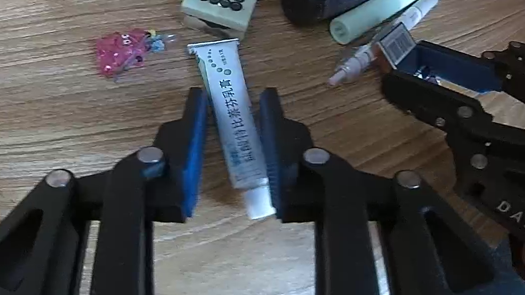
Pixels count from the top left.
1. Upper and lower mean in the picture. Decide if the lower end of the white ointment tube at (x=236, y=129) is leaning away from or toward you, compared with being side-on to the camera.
toward me
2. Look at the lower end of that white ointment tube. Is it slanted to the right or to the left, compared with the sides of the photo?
to the right
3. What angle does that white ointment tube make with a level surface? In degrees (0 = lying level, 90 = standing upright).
2 deg
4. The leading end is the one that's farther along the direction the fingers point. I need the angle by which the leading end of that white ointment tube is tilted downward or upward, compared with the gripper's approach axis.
39 deg upward
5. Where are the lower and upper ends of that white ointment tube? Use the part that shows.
(x=260, y=219) and (x=214, y=38)
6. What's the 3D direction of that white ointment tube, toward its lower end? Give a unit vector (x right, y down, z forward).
(0.26, 0.95, -0.17)
